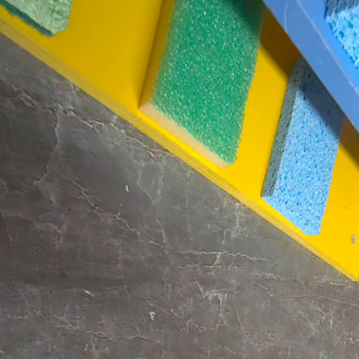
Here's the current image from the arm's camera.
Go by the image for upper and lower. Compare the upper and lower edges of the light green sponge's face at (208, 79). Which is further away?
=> upper
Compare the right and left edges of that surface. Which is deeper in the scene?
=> right
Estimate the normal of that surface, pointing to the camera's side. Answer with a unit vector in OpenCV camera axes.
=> [0.58, -0.13, -0.81]
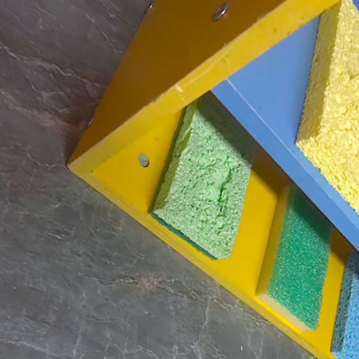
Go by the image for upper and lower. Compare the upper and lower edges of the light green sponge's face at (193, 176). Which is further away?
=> upper
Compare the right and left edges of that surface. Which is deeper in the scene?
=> right
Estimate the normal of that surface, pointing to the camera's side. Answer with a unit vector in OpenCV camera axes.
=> [0.61, -0.31, -0.73]
